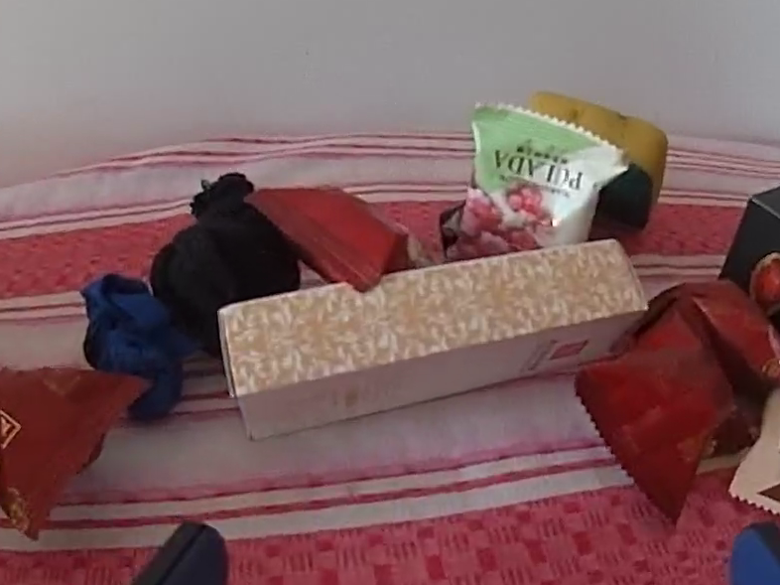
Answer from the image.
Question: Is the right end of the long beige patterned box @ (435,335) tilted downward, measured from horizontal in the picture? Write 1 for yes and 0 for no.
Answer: 0

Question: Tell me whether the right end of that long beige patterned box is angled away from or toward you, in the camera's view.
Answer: Away.

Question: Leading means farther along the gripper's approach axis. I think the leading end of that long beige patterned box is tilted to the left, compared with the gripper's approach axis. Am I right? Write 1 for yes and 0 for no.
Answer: 0

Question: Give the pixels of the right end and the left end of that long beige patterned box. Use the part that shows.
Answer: (641,284) and (230,389)

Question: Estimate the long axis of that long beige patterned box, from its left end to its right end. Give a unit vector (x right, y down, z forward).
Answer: (0.95, -0.22, 0.21)

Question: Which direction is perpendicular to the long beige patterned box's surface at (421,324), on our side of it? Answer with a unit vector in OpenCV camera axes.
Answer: (0.11, -0.46, -0.88)

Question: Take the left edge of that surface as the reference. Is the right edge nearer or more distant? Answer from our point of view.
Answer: More distant.

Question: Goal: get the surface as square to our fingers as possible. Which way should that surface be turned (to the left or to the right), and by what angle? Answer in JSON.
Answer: {"turn": "left", "degrees": 16}

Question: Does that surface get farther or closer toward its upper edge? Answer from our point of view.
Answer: Farther.

